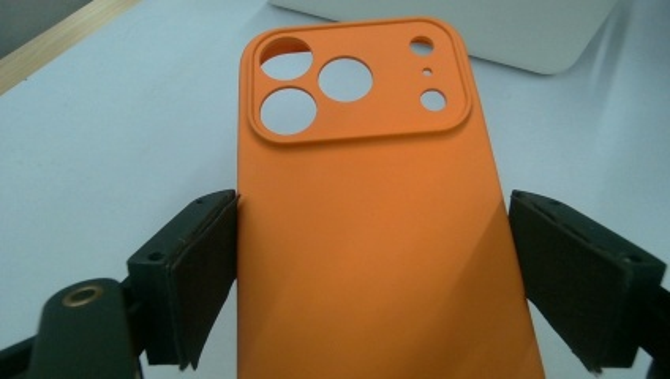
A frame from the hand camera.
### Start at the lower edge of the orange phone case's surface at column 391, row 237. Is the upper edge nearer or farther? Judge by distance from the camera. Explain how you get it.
Normal (right, down, forward): x=-0.02, y=-0.30, z=-0.96
Result: farther

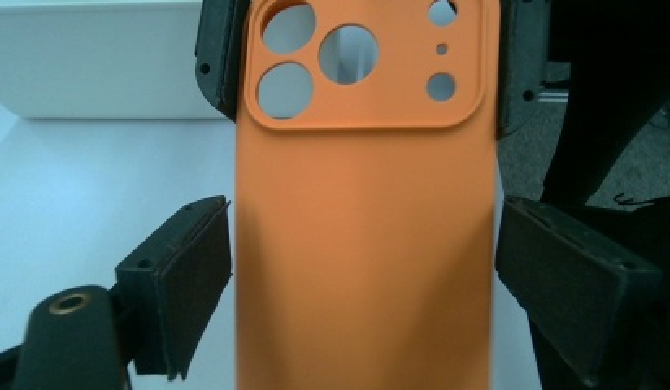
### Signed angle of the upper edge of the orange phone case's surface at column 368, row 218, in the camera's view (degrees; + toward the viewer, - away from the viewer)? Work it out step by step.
Normal (right, down, forward): x=-0.11, y=0.04, z=-0.99
Result: 6

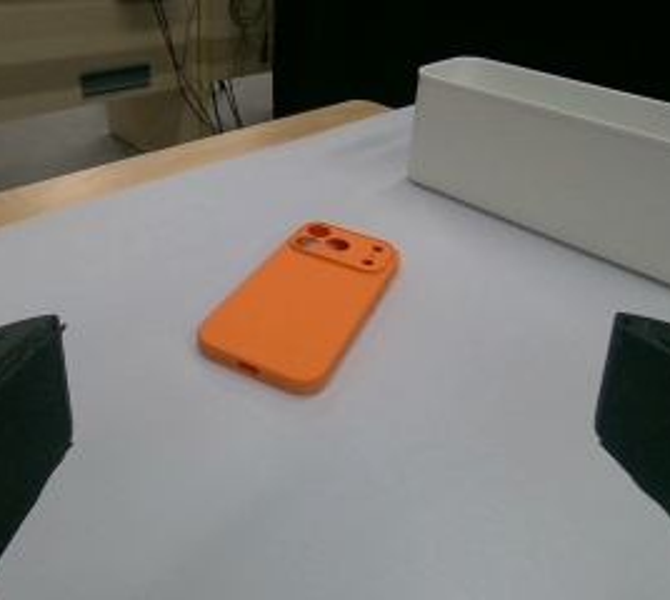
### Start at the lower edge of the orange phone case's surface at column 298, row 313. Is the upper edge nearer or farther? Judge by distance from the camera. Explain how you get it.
Normal (right, down, forward): x=0.13, y=-0.79, z=-0.61
Result: farther

